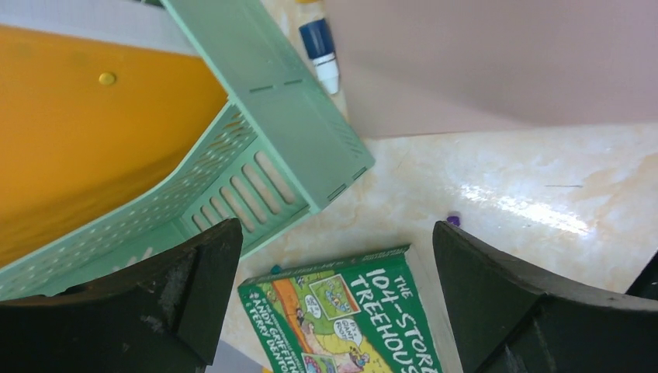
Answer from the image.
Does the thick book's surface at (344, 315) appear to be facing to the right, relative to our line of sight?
No
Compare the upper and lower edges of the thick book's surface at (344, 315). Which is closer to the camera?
The upper edge
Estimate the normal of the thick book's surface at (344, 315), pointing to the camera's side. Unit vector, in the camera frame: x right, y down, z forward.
x=-0.47, y=0.26, z=-0.84
